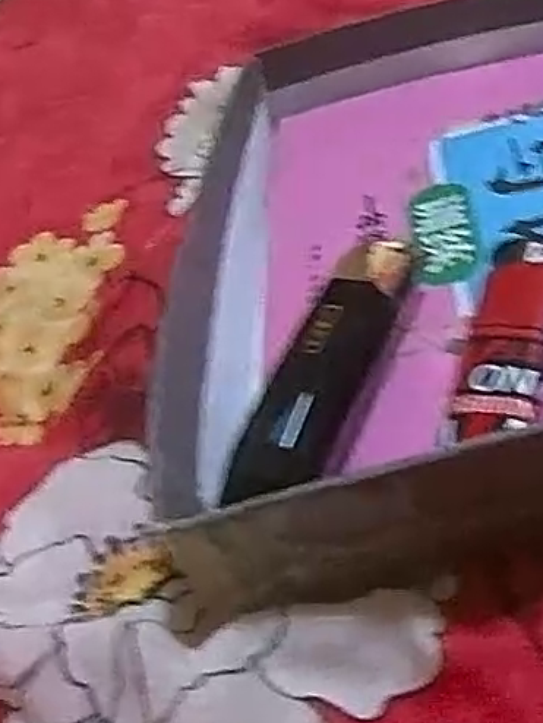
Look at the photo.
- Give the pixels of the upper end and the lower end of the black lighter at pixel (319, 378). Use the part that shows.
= (401, 241) and (246, 520)
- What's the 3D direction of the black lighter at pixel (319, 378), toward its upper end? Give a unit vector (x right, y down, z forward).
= x=0.45, y=-0.72, z=0.53
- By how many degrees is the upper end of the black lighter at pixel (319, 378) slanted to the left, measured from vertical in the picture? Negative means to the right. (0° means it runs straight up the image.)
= -29
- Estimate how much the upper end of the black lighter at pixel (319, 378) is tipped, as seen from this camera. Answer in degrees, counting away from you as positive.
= 34
